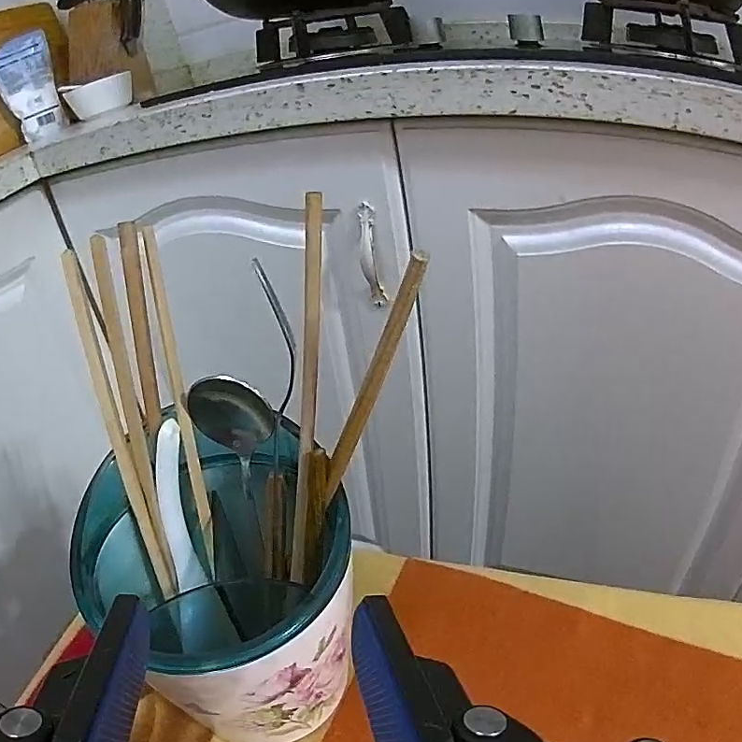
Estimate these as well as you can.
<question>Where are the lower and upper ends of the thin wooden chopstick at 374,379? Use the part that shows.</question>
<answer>321,504 and 423,253</answer>
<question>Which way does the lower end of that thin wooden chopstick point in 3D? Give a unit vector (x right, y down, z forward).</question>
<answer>(-0.29, 0.72, 0.64)</answer>
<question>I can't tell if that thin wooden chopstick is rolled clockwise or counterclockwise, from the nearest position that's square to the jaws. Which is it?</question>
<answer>clockwise</answer>
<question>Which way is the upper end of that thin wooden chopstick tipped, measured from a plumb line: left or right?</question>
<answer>right</answer>
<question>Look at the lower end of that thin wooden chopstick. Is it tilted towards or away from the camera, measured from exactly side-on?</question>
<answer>away</answer>
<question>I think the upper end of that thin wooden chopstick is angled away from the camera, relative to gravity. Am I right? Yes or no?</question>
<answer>no</answer>
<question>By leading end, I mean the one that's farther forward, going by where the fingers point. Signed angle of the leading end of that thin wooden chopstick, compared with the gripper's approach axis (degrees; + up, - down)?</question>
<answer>-52</answer>
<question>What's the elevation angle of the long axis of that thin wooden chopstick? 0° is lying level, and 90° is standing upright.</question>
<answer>65°</answer>
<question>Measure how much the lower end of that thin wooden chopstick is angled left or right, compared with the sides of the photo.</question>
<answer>22° left</answer>
